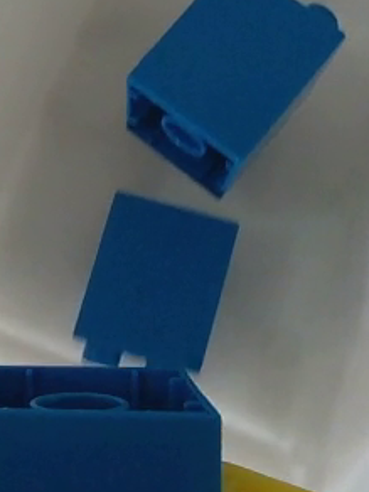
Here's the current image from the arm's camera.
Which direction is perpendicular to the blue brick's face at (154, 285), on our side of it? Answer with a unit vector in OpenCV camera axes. [0.06, -0.21, -0.98]
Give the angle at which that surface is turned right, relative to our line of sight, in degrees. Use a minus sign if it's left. 1
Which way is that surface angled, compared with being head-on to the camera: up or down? Up
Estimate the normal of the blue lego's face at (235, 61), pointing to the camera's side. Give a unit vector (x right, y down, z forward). [0.08, -0.19, -0.98]
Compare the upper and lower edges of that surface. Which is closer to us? The lower edge
